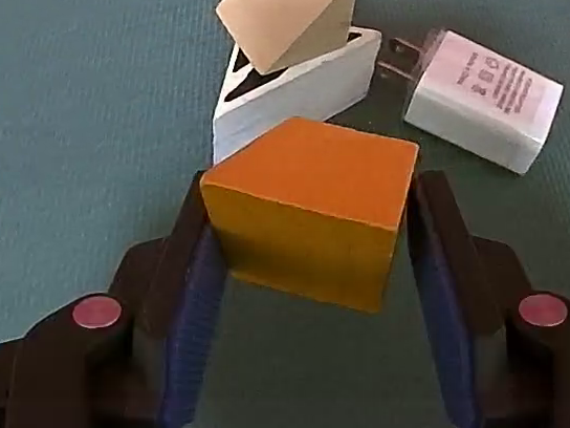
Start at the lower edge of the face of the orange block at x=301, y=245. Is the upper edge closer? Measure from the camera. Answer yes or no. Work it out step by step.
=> Normal (right, down, forward): (-0.24, 0.74, -0.63)
Result: yes
